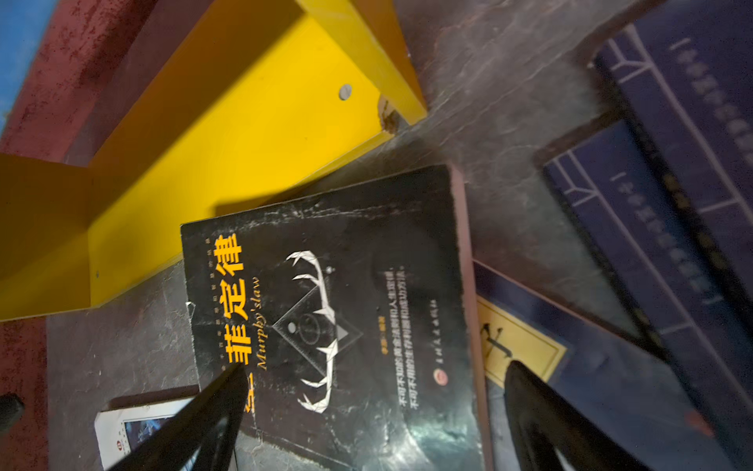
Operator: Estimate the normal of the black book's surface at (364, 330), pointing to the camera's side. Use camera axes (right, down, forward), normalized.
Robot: x=-0.49, y=0.01, z=-0.87
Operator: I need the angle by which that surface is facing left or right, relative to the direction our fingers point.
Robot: left by 34 degrees
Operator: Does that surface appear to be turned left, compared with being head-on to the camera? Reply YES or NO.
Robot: YES
